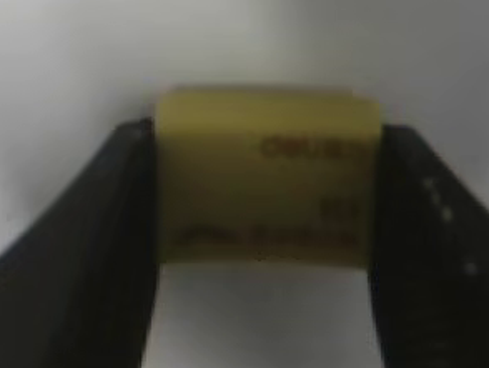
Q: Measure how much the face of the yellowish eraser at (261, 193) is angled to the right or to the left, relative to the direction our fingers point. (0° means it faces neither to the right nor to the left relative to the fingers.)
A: 0°
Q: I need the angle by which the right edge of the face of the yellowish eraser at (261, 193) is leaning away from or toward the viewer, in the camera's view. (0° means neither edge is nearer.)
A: 1° away from the viewer
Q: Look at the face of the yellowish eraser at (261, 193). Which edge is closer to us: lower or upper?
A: The upper edge
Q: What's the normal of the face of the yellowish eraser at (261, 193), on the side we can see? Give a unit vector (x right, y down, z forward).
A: [0.00, 0.35, -0.94]
